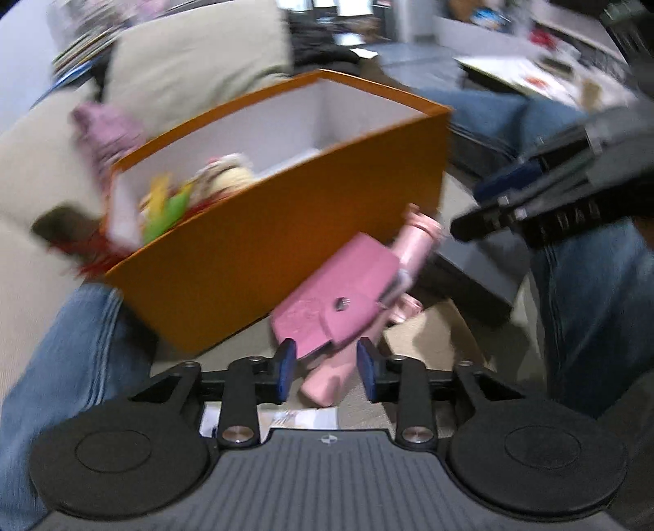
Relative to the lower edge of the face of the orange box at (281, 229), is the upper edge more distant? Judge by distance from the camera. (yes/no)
No
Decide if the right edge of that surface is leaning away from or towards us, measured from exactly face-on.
Away
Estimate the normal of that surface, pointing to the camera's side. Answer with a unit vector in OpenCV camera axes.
x=0.51, y=0.59, z=-0.63
